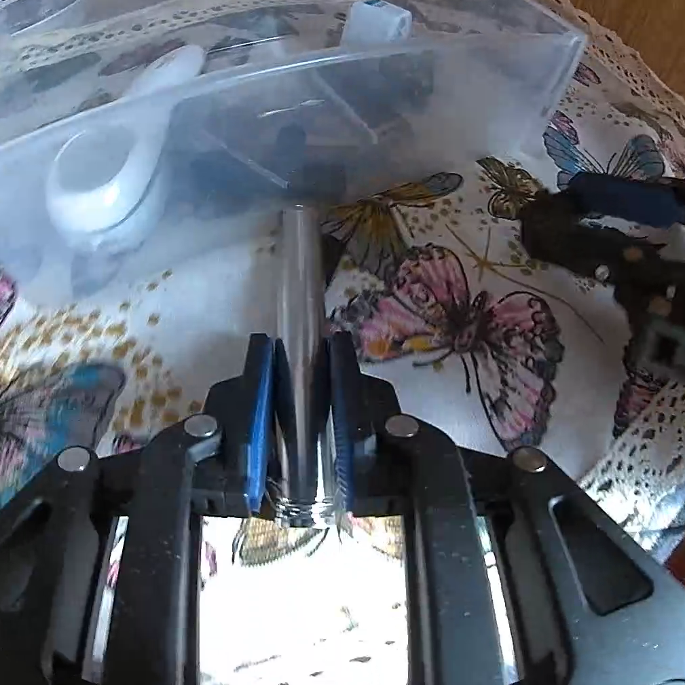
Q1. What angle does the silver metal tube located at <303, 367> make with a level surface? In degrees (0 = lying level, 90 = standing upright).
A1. 2°

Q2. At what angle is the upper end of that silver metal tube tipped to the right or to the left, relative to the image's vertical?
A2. 1° left

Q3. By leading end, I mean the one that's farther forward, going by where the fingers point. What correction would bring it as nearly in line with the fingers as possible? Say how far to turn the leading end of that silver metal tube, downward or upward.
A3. turn it 37° down

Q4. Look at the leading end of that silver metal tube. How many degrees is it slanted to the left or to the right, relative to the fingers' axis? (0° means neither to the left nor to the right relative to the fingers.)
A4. 1° left

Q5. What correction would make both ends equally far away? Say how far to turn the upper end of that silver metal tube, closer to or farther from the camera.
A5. turn it 24° closer to the camera

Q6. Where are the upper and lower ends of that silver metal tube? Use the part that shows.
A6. <300, 206> and <306, 525>

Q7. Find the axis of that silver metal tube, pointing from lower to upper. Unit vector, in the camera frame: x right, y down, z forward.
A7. x=-0.06, y=-0.91, z=0.41

